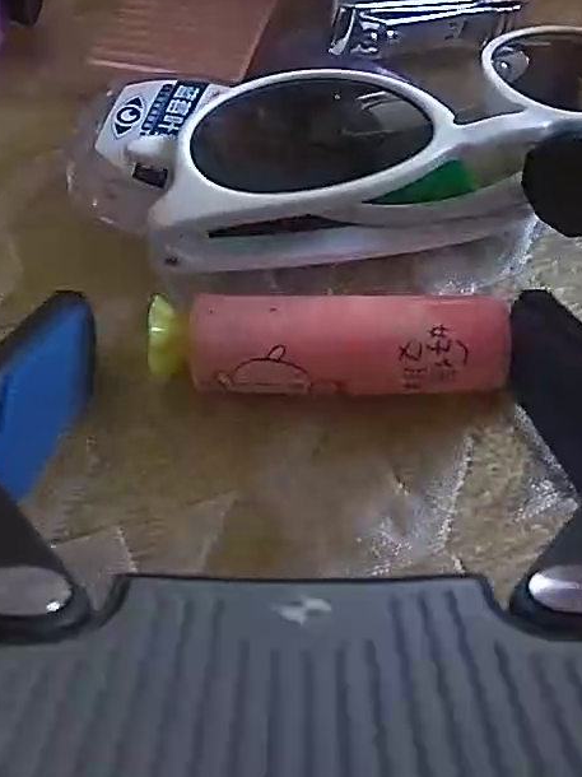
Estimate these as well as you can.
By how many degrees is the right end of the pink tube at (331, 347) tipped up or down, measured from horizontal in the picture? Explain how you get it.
Ends: right (514, 345); left (148, 343)
Result: 0 degrees
